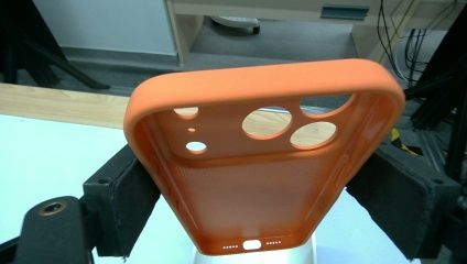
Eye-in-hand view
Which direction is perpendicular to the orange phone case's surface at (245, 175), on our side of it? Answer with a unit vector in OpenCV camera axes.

x=0.06, y=0.74, z=-0.67

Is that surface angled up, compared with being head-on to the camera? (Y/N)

N

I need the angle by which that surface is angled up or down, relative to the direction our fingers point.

down by 30°

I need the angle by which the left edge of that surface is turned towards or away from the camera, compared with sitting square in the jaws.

towards the camera by 3°

